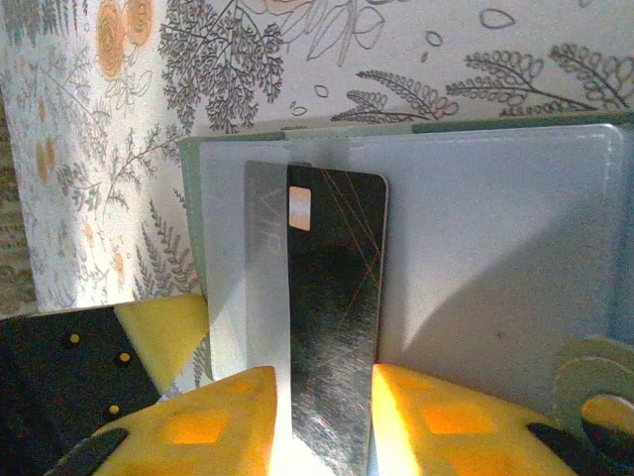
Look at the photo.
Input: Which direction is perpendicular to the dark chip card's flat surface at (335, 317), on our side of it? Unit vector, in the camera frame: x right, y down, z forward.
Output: (-0.71, 0.13, -0.69)
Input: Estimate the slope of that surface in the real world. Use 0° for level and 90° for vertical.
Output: 1 degree
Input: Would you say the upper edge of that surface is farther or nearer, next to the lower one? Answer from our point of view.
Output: Nearer
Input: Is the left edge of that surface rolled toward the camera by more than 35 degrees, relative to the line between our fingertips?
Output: No
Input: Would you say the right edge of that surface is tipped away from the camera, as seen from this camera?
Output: No
